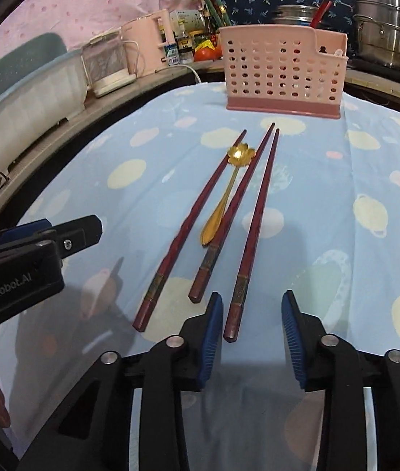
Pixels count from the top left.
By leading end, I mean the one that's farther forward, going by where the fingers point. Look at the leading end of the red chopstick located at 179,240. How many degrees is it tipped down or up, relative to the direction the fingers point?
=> 40 degrees up.
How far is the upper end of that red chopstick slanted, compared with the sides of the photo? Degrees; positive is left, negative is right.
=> -27
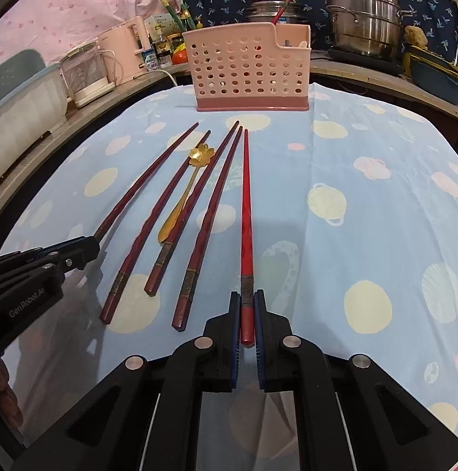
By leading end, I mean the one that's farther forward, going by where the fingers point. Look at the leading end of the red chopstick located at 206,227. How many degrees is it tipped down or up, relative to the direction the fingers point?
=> 41 degrees up.
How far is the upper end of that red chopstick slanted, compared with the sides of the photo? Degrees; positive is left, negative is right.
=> -17
